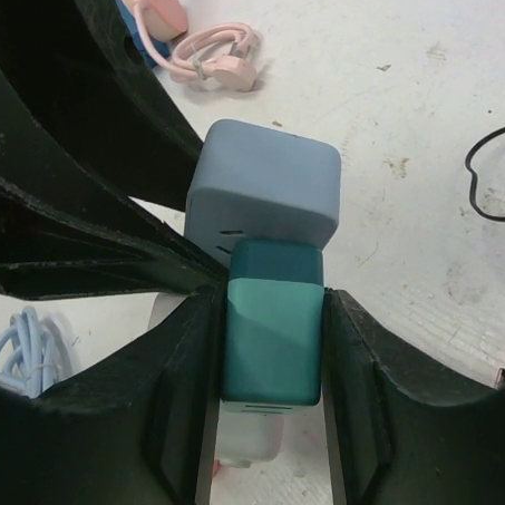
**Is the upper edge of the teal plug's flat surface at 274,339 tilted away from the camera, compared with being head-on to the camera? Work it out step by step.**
Normal (right, down, forward): (0.08, -0.35, -0.93)
Result: yes

